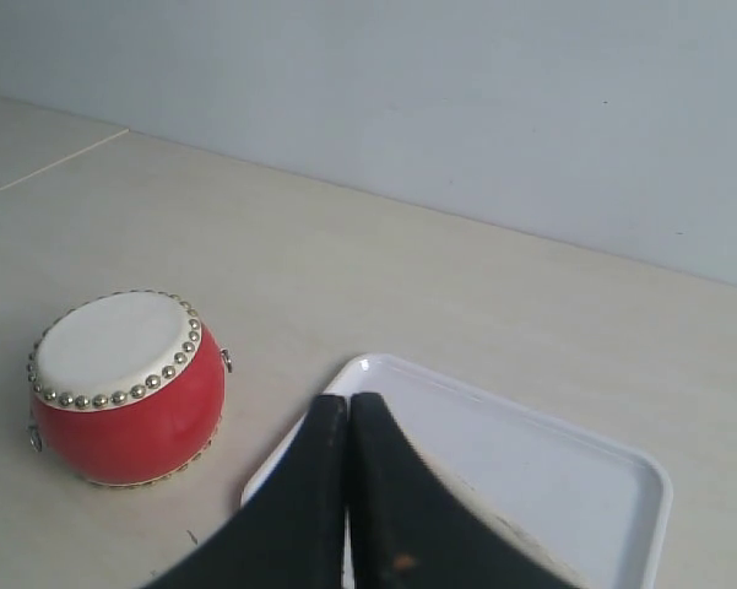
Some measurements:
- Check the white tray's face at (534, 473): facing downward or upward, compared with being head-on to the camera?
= Up
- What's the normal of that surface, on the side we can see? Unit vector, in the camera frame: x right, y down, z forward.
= (-0.05, -0.78, -0.63)
